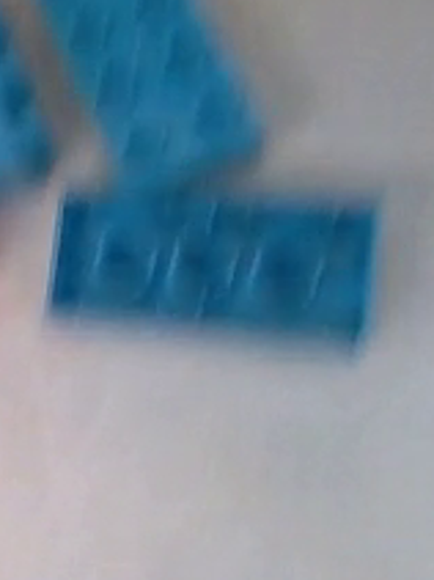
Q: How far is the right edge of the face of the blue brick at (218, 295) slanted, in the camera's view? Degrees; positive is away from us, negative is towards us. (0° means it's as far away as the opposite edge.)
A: -1
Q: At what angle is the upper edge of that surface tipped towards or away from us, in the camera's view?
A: 7 degrees away from us
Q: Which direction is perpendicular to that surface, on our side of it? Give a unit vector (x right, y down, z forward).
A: [-0.01, -0.13, -0.99]
